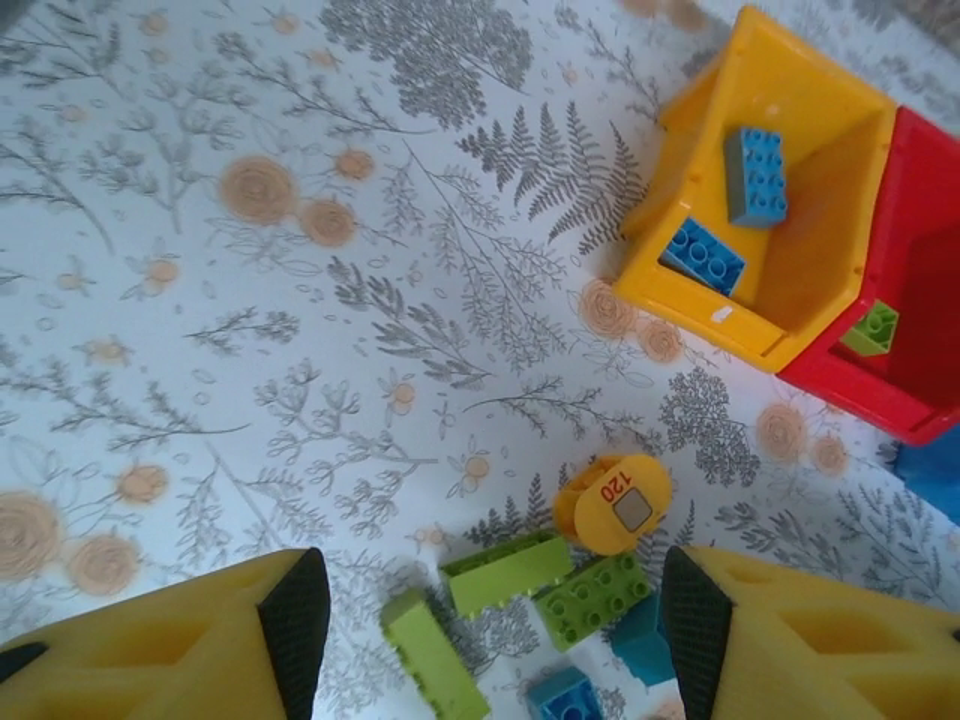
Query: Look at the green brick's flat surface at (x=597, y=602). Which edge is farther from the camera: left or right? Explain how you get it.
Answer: Normal (right, down, forward): [0.24, -0.19, -0.95]
Result: Right.
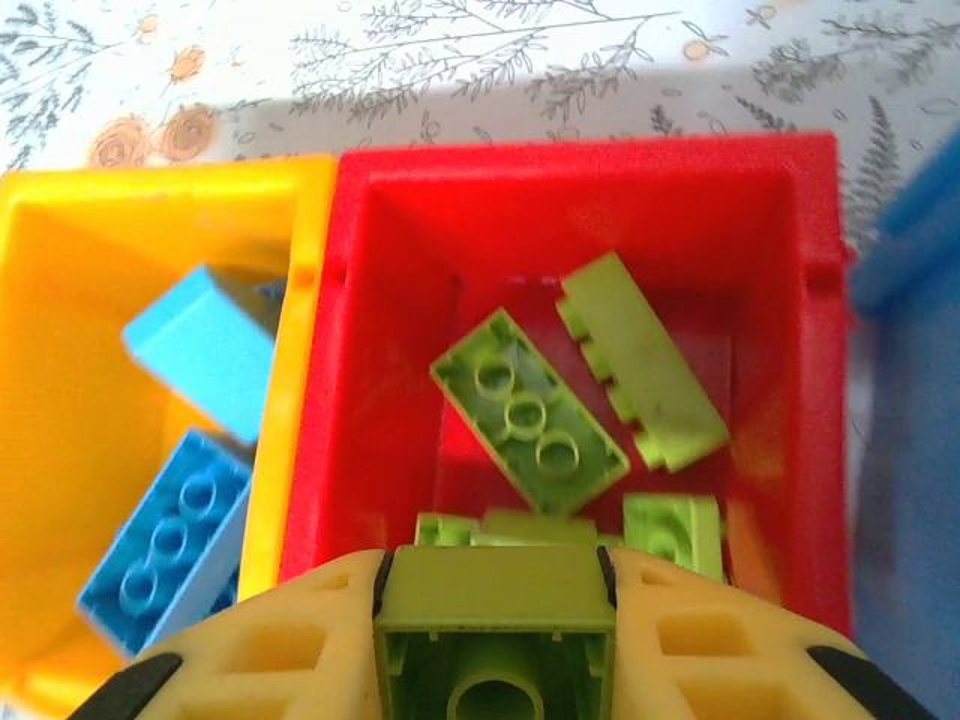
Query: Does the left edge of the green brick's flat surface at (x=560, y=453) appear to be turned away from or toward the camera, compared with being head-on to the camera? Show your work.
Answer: Normal (right, down, forward): [-0.28, -0.19, -0.94]
Result: Away.
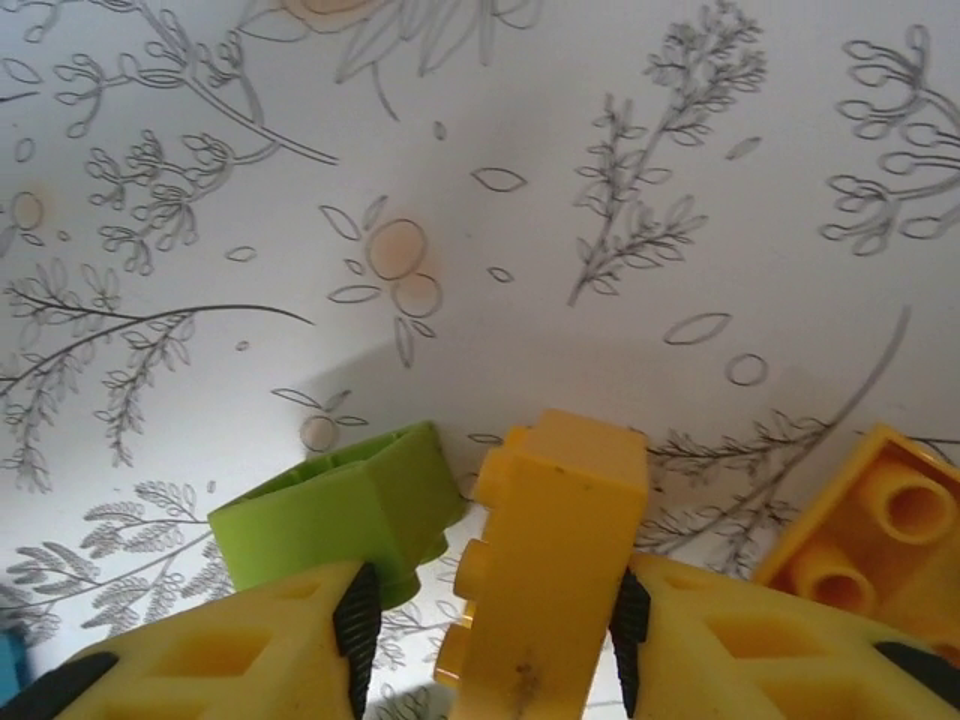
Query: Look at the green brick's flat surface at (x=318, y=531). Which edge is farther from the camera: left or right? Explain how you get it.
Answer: Normal (right, down, forward): [-0.19, 0.12, -0.97]
Result: Left.
